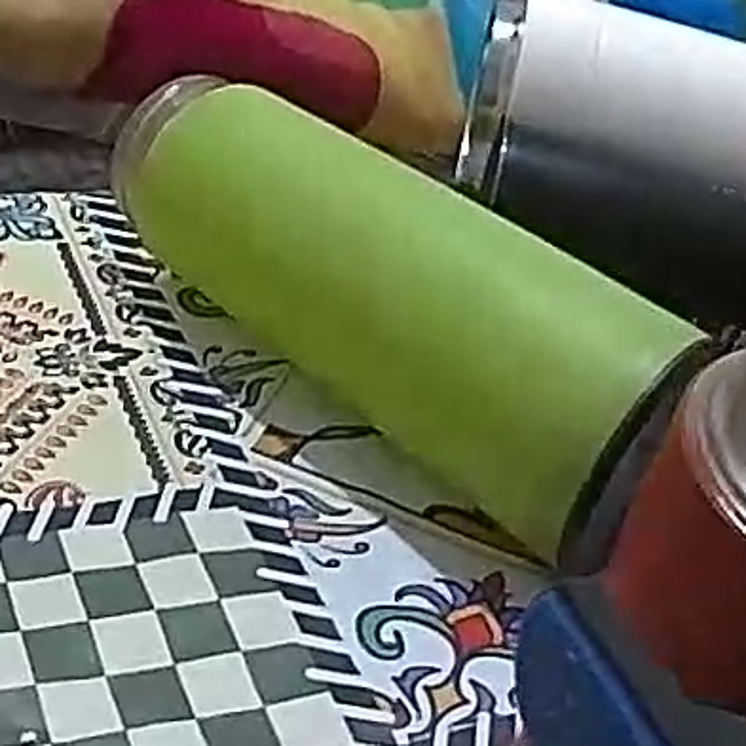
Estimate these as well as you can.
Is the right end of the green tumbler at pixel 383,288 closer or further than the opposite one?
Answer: closer
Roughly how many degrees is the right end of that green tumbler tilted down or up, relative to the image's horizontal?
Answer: 36° down
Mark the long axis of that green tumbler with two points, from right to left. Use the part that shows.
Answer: 625,471 and 135,111
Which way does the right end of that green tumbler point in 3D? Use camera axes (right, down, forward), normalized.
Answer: x=0.69, y=0.55, z=-0.47
